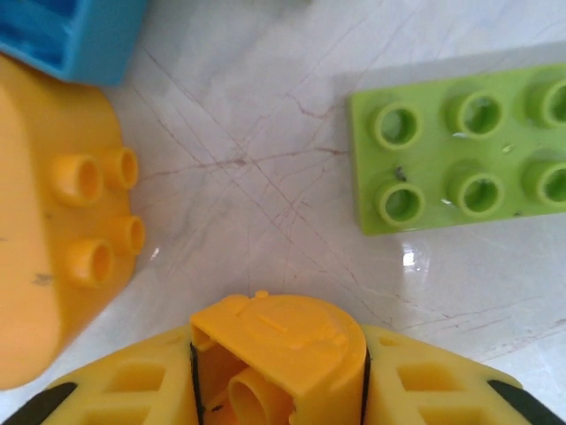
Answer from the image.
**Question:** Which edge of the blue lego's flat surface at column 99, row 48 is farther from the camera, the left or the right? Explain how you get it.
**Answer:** Normal (right, down, forward): x=0.85, y=0.51, z=0.12
Result: right

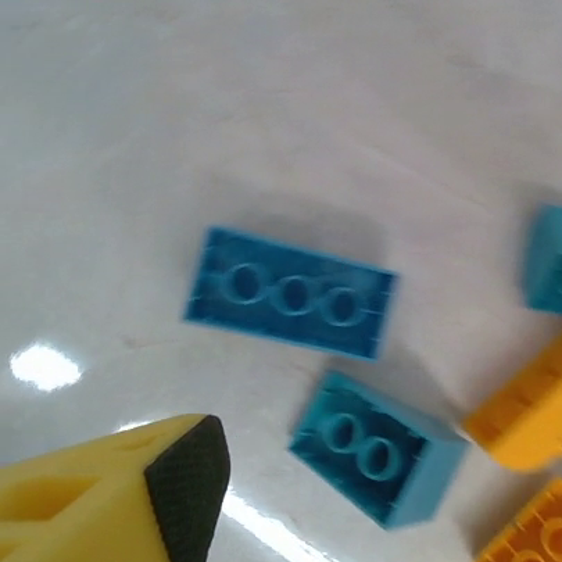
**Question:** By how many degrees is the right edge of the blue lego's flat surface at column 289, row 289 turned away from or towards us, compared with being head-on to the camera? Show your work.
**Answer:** Normal (right, down, forward): x=0.07, y=0.00, z=-1.00
Result: 5 degrees away

